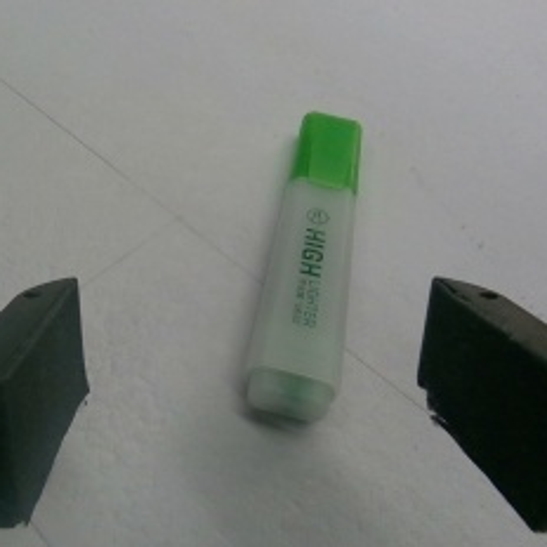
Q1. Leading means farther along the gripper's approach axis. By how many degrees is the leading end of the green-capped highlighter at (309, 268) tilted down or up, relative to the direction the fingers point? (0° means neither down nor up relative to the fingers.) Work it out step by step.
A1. Ends: upper (334, 115); lower (283, 416)
Axis, lower to upper (right, down, forward): x=0.17, y=-0.77, z=0.61
Fingers: x=-0.13, y=-0.29, z=0.95
Result: 36° up

